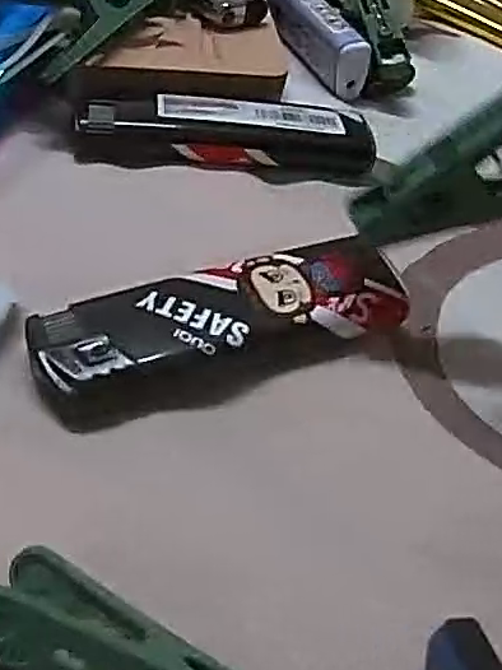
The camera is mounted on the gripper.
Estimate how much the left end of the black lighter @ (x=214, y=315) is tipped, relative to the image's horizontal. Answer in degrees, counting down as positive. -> 14
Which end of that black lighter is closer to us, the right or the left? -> Left.
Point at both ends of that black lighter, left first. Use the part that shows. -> (x=28, y=365) and (x=402, y=271)
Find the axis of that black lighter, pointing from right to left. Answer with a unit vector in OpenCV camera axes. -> [-0.91, 0.24, -0.35]
